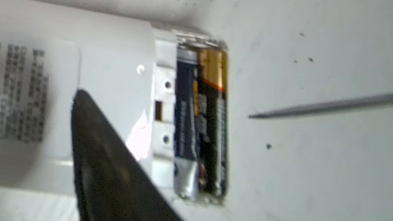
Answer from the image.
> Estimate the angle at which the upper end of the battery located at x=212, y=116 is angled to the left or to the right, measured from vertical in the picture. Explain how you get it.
Ends: upper x=212, y=48; lower x=213, y=195
Result: 1° to the left
